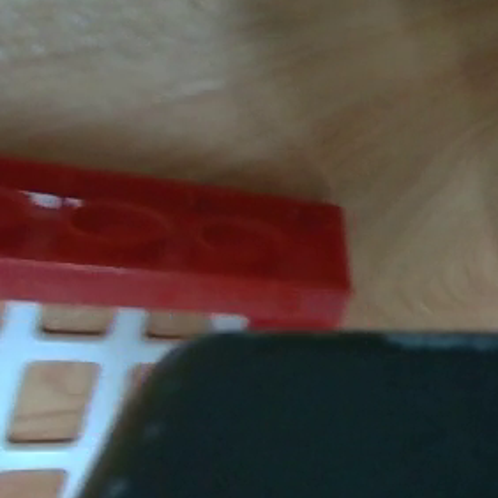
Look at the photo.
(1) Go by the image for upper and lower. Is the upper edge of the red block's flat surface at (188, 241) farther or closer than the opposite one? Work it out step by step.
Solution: Normal (right, down, forward): x=0.17, y=-0.79, z=-0.59
Result: Farther.
